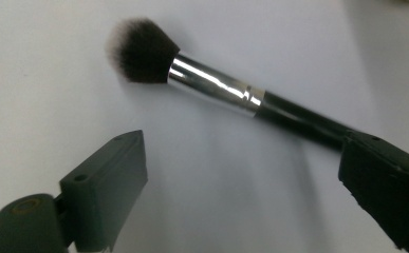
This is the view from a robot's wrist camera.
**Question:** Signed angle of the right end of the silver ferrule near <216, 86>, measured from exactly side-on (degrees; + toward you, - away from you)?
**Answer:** -1

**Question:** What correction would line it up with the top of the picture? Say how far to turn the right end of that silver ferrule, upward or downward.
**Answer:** turn it up by 23 degrees

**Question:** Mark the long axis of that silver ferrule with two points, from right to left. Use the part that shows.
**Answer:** <260, 104> and <170, 67>

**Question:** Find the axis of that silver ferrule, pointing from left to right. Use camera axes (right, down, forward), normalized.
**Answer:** x=0.93, y=0.37, z=0.03

